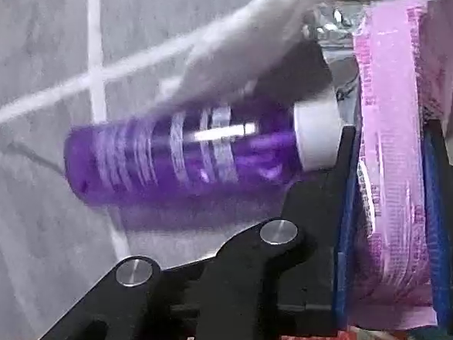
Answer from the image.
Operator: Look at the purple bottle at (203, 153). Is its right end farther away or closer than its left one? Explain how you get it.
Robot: Ends: right (343, 131); left (65, 168)
Axis, left to right (right, down, forward): x=0.96, y=-0.15, z=-0.23
Result: Closer
